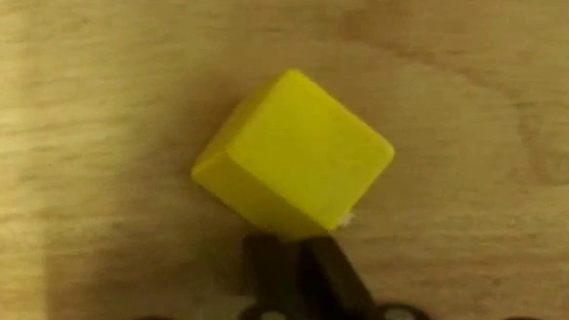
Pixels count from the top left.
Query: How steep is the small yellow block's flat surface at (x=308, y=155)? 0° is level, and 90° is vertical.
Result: 9°
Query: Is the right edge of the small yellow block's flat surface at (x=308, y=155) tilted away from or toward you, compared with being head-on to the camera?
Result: Away from me
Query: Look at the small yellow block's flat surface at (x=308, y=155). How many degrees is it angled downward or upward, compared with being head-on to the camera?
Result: Downward by 3°
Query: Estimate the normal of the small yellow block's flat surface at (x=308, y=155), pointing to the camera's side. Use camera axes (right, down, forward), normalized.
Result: x=0.23, y=0.05, z=-0.97
